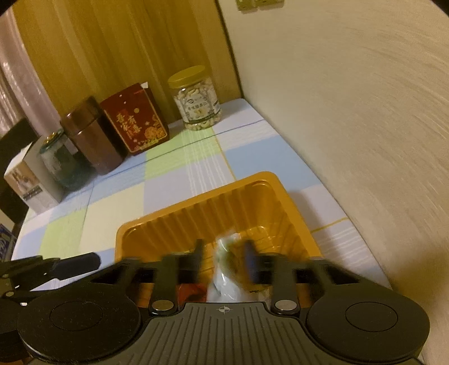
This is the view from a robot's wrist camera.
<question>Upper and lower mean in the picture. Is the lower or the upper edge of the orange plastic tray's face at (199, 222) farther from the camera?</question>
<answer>The lower edge</answer>
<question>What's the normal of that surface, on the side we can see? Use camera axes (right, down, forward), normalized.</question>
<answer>[0.16, 0.43, -0.89]</answer>
